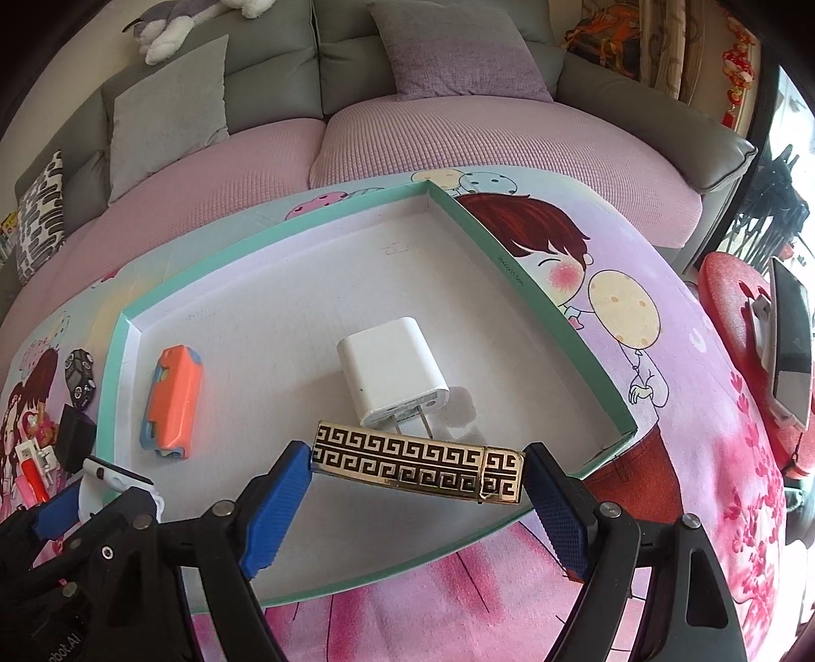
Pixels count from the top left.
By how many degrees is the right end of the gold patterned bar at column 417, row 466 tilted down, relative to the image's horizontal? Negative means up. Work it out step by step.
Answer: Ends: right column 523, row 479; left column 313, row 444
Result: 10
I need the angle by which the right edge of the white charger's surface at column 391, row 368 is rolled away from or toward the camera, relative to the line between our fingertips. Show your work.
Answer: Normal (right, down, forward): [-0.04, -0.57, -0.82]
Line between the fingertips: [1.00, 0.00, -0.02]
Result: 2 degrees toward the camera
